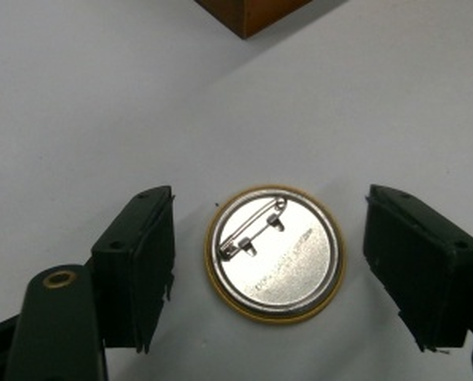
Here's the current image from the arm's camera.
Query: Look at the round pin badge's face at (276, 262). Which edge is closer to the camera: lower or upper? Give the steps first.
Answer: Normal (right, down, forward): x=0.03, y=-0.44, z=-0.90
Result: lower
